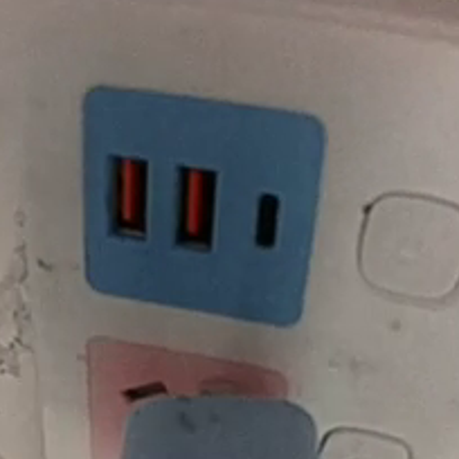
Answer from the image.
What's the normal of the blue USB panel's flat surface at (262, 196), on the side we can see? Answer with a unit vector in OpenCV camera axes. (-0.22, 0.45, -0.86)
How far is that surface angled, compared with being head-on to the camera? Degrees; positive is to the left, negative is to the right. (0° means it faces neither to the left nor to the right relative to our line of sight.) 12
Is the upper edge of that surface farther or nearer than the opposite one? nearer
